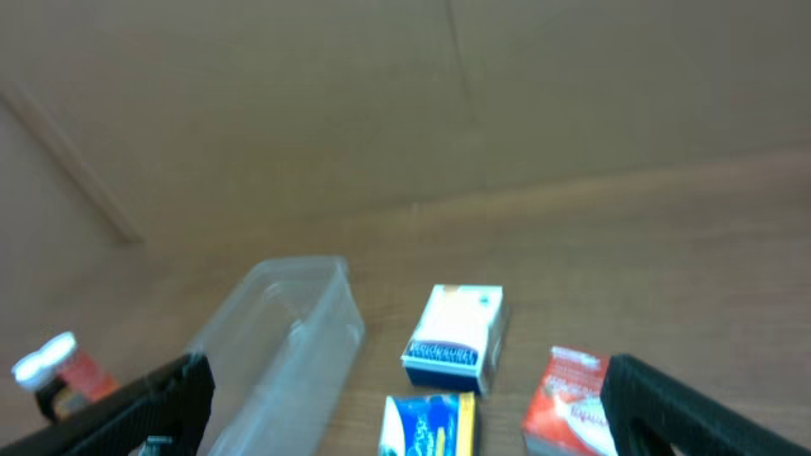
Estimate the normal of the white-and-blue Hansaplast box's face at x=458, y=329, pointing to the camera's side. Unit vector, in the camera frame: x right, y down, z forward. (-0.28, -0.81, -0.52)
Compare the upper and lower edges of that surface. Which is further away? Upper.
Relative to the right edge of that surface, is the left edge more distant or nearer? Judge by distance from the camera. More distant.
